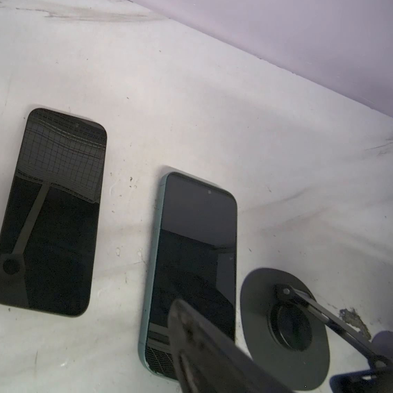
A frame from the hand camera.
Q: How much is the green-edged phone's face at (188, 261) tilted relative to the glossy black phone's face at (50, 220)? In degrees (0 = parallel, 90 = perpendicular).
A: 2 degrees
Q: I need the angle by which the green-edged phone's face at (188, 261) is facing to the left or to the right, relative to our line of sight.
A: 39 degrees right
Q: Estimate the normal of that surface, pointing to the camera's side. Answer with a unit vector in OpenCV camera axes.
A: (0.64, -0.26, -0.72)
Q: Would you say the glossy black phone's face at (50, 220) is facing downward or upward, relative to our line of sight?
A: up
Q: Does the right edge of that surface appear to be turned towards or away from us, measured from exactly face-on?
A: away
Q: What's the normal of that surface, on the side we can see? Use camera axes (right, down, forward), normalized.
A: (0.66, -0.26, -0.70)
